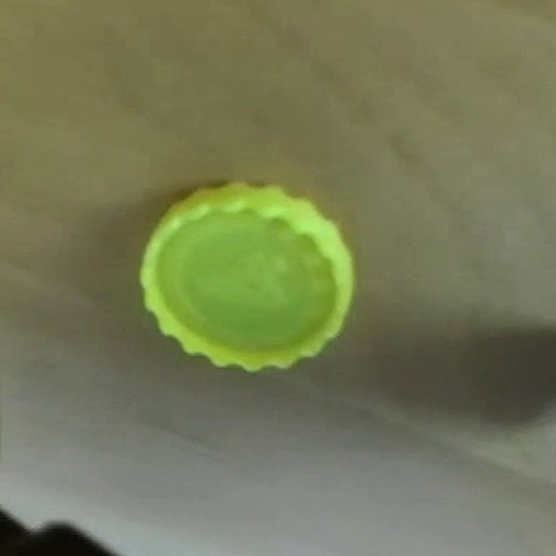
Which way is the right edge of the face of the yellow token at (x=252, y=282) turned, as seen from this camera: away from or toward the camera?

toward

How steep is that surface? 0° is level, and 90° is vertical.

1°

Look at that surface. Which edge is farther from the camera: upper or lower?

lower

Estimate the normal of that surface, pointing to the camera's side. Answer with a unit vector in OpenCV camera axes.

(-0.11, 0.58, -0.80)

